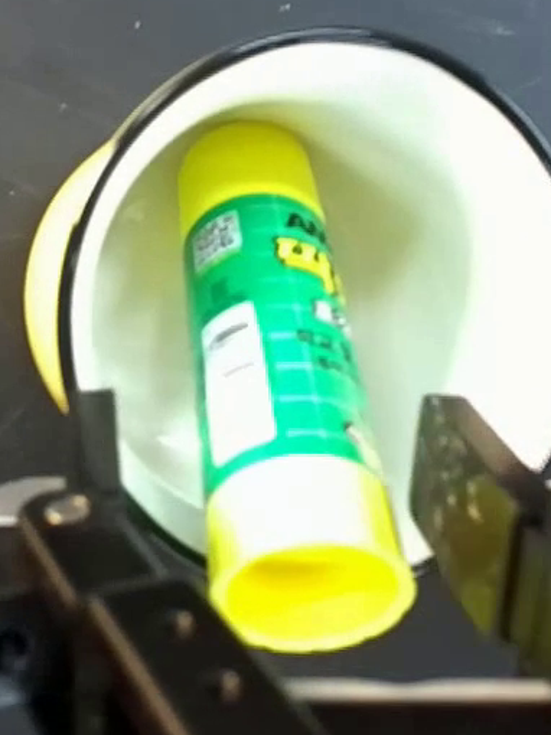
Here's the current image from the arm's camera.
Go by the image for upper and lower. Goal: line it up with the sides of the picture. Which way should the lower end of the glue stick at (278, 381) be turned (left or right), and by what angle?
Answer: Turn it 10 degrees left
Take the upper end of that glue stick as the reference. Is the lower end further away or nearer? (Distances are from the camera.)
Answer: Nearer
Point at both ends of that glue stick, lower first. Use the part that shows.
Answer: (327, 650) and (232, 122)
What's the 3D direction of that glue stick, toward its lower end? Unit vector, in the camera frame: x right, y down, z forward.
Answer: (0.13, 0.72, -0.68)
